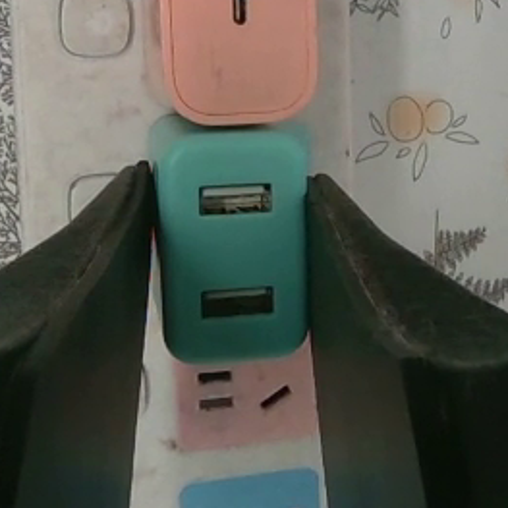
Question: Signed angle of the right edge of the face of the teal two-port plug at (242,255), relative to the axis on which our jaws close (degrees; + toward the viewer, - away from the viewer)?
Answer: -7

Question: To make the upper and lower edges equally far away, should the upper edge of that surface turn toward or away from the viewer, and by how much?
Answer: turn it 15° away from the viewer

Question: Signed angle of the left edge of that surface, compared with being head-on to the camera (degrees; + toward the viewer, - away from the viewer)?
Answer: 7

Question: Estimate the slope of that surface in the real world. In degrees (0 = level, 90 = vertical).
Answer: 4°

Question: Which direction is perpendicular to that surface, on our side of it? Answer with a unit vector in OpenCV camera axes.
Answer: x=0.14, y=0.25, z=-0.96

